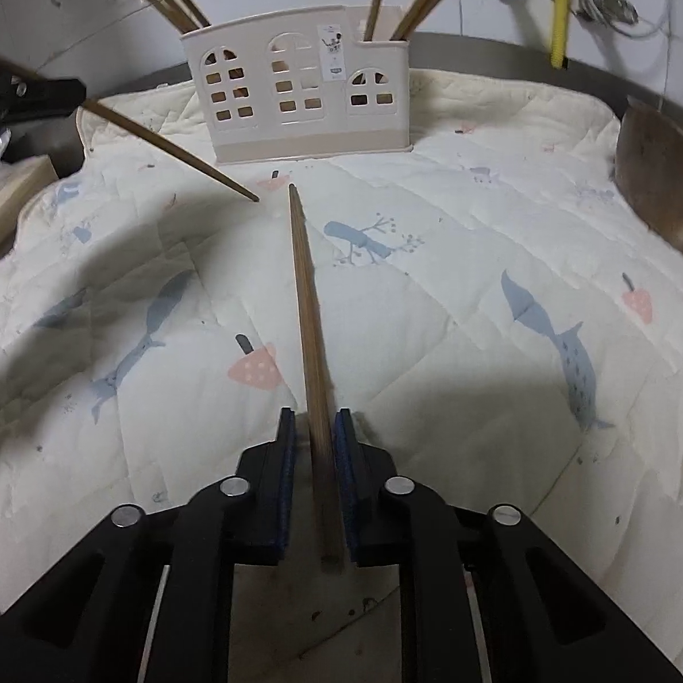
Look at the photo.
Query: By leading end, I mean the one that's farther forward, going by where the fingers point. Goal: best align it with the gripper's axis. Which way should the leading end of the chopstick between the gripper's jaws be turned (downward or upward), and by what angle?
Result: Turn it down by 33°.
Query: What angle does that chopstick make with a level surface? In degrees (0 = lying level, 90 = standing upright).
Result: 1°.
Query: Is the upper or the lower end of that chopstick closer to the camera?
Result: Lower.
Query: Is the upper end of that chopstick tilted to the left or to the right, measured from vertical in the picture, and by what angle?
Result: Left by 6°.
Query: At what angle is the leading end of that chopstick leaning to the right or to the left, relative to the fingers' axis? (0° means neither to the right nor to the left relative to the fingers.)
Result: Left by 5°.
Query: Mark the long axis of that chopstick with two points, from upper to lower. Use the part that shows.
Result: [294, 183] and [334, 567]
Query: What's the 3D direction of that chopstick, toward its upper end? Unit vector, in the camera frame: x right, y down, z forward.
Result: [-0.13, -0.76, 0.64]
